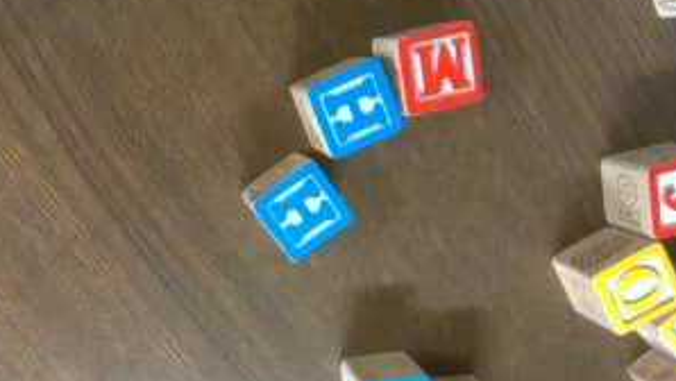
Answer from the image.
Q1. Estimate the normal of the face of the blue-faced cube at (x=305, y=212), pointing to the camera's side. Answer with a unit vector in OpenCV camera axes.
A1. x=0.28, y=0.17, z=-0.94

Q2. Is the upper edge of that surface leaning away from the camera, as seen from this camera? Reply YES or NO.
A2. NO

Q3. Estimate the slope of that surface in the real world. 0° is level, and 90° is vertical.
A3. 1 deg

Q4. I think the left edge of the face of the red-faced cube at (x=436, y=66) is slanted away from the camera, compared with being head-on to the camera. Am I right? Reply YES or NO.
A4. NO

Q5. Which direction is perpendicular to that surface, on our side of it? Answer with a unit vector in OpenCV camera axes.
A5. x=0.27, y=0.18, z=-0.94

